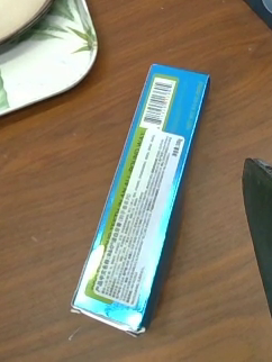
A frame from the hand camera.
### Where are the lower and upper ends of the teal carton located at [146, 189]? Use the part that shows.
[108, 325] and [179, 67]

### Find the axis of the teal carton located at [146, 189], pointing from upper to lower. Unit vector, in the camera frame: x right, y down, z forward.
(-0.27, 0.94, -0.20)

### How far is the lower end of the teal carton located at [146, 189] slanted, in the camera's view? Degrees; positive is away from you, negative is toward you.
-12

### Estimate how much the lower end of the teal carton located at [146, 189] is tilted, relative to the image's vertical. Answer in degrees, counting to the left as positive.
15

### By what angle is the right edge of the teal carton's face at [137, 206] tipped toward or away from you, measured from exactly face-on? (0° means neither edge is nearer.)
9° toward me

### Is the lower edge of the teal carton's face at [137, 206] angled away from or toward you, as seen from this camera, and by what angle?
12° toward me

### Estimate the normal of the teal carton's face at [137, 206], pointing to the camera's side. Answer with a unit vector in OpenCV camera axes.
(-0.16, -0.25, -0.95)

